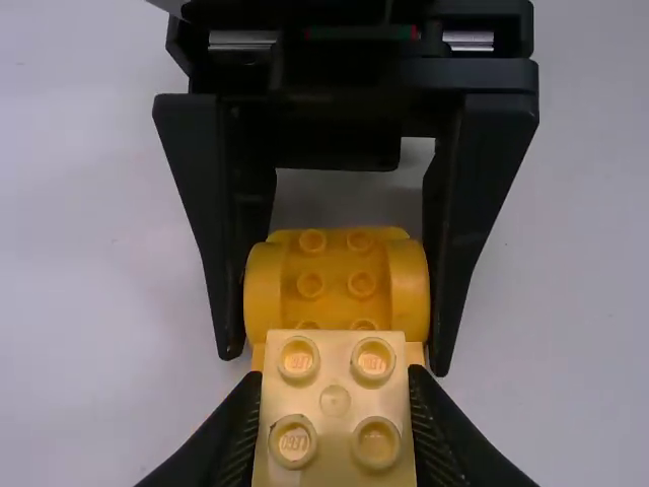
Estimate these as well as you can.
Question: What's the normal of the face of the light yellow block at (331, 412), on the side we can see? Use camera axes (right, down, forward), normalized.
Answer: [-0.04, -0.59, -0.80]

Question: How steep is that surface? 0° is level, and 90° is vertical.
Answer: 5 degrees

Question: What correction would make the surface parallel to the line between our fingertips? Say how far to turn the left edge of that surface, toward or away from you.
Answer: turn it toward me by 1 degree

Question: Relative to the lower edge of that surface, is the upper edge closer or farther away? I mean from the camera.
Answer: farther away

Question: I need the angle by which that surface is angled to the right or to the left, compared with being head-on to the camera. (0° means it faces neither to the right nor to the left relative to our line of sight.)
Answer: left by 1 degree

